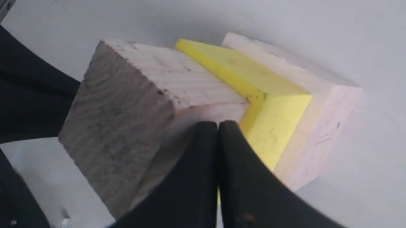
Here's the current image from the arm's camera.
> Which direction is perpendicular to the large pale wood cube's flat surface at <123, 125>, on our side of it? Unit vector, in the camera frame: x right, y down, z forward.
(-0.58, 0.02, -0.81)
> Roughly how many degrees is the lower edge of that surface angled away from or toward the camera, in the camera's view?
3° away from the camera
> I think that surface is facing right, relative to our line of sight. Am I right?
no
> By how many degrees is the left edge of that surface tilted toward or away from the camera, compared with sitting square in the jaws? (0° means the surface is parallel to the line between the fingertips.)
35° away from the camera
